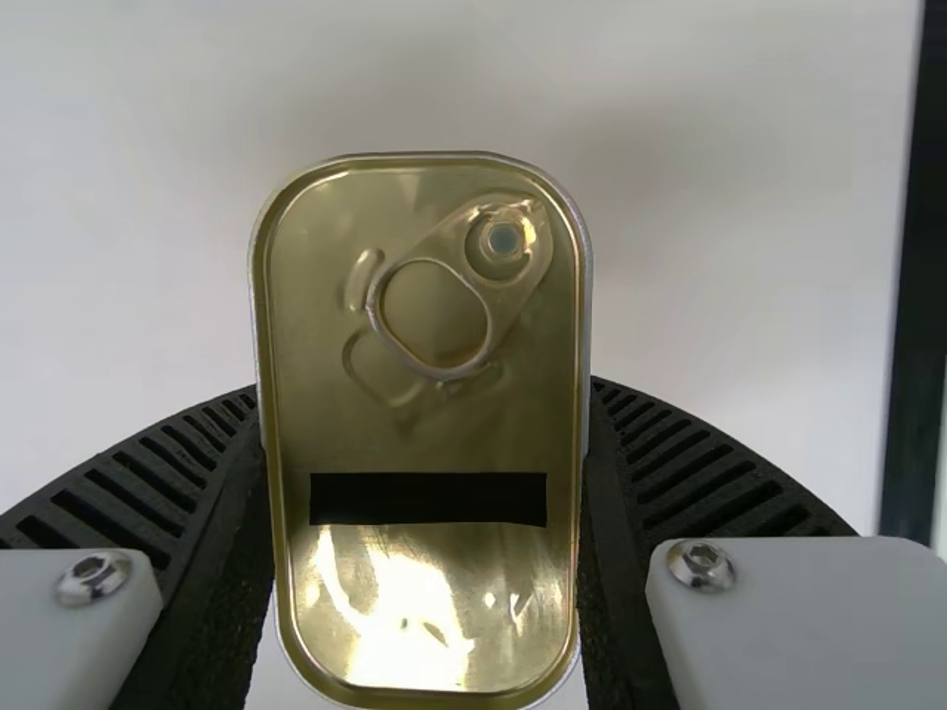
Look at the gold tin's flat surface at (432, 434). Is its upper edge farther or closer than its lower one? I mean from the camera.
closer
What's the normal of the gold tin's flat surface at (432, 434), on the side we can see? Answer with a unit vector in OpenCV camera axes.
(-0.04, 0.10, -0.99)
